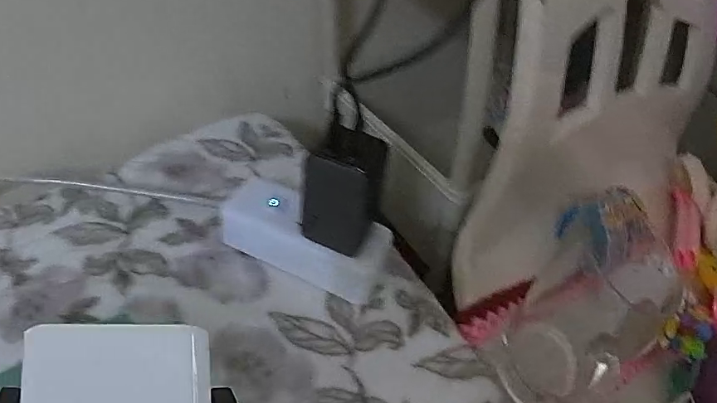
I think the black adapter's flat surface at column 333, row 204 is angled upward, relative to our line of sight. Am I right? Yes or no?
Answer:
no
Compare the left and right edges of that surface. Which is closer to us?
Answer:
right
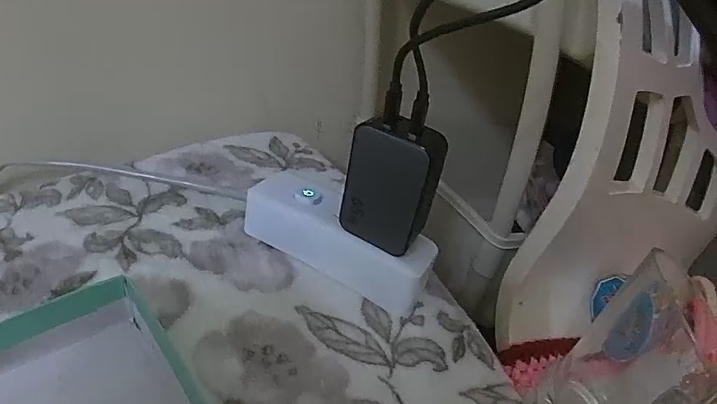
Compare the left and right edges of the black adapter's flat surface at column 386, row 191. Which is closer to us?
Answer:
right
